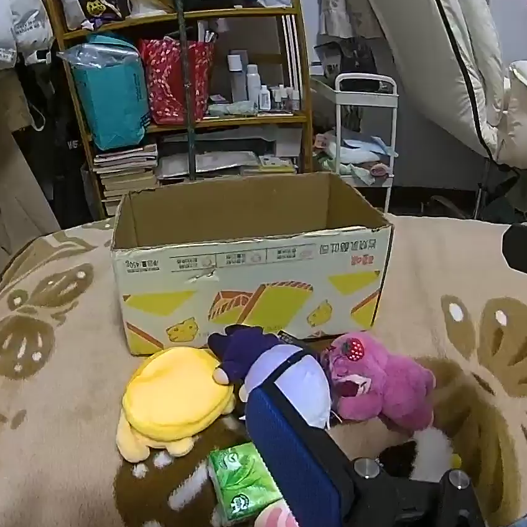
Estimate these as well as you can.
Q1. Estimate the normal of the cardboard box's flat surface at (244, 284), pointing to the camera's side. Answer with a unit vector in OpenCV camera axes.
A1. (0.23, 0.53, -0.81)

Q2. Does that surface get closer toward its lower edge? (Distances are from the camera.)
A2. no

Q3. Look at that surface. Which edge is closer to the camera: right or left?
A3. the left edge

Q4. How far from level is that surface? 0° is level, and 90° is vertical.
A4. 89 deg

